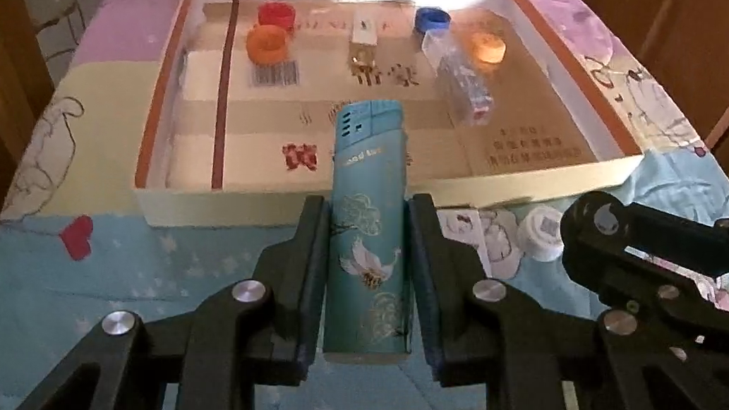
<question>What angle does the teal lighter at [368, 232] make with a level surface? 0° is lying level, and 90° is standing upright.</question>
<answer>13°</answer>
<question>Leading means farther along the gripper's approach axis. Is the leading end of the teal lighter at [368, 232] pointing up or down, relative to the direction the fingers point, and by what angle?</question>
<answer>Up by 40°</answer>
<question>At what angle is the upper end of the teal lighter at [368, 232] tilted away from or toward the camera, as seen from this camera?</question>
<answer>Away by 18°</answer>
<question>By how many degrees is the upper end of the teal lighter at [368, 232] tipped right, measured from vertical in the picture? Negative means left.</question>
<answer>1</answer>
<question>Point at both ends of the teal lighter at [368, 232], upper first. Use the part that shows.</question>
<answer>[370, 100] and [366, 362]</answer>
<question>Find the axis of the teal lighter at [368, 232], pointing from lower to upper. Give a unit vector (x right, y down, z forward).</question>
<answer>(0.02, -0.94, 0.35)</answer>
